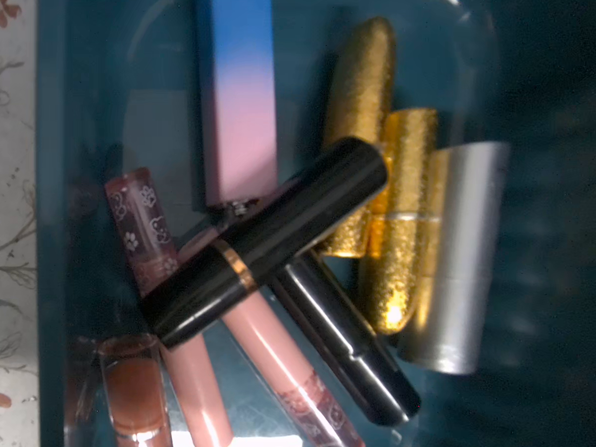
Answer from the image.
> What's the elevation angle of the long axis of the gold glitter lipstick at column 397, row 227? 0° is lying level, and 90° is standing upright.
1°
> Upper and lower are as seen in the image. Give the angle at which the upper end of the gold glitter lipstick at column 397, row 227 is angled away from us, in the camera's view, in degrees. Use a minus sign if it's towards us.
2
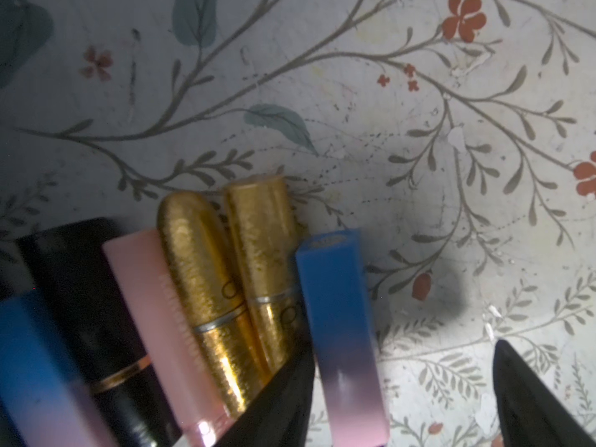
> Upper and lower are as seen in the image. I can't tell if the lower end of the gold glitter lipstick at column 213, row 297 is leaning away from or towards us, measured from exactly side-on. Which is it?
away
